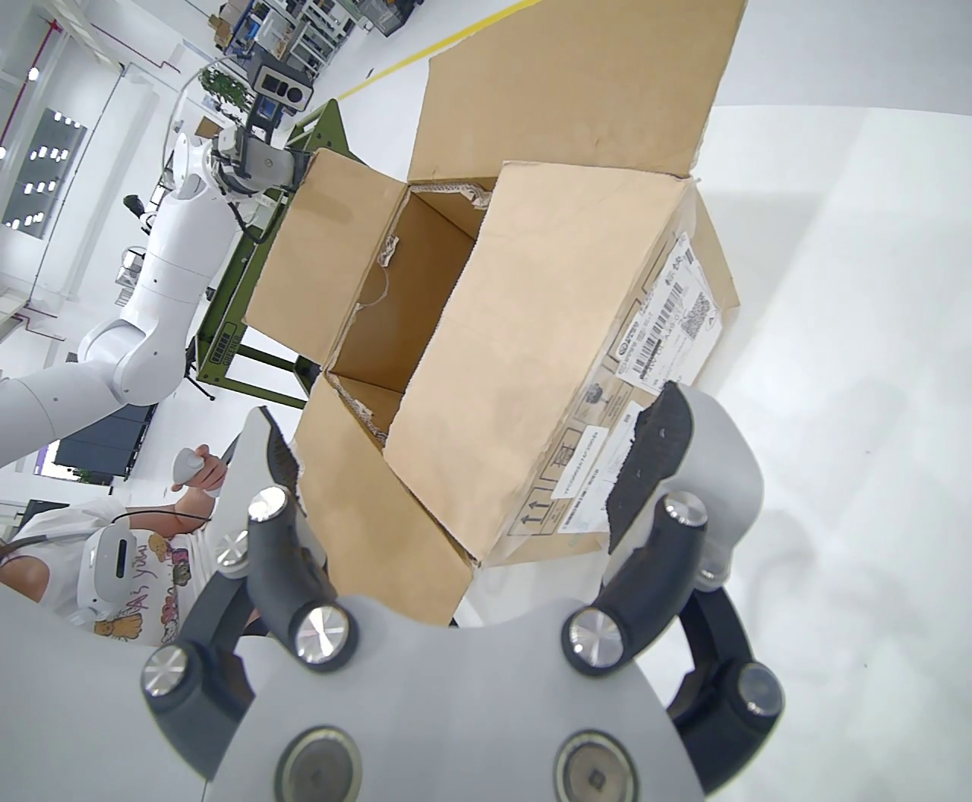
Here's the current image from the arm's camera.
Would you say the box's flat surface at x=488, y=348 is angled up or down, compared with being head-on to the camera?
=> up
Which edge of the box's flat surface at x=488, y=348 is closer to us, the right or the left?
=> right
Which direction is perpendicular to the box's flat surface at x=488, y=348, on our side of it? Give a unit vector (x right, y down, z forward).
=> [-0.61, -0.17, -0.77]
